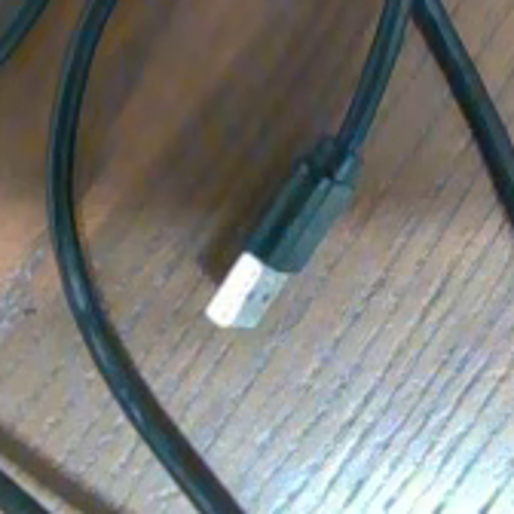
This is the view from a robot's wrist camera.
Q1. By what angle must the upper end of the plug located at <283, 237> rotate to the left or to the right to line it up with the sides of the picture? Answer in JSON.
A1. {"turn": "left", "degrees": 35}

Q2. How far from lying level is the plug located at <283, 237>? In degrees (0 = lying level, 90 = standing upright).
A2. 4°

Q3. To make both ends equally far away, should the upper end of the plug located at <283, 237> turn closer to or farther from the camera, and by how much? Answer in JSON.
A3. {"turn": "farther", "degrees": 1}

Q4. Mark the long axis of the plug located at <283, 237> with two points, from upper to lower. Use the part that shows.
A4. <345, 149> and <220, 327>

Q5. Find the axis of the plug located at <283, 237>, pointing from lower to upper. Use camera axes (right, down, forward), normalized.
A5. (0.58, -0.81, -0.04)

